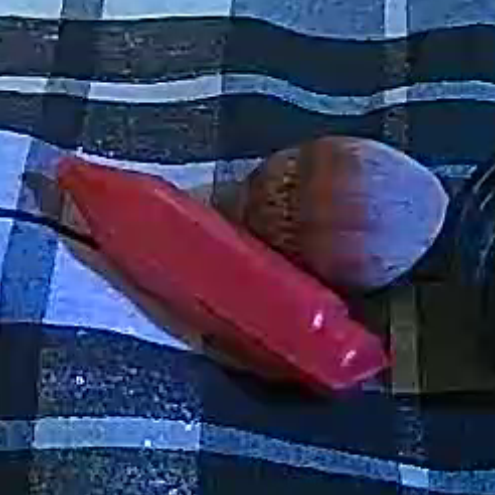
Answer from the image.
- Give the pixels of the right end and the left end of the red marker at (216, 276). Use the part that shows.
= (374, 385) and (59, 164)
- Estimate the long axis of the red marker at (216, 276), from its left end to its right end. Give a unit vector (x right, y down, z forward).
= [0.74, 0.51, -0.44]
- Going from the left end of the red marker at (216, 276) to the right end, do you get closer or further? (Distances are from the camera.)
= closer
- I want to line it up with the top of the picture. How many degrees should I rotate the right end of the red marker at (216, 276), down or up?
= turn it 35 degrees up
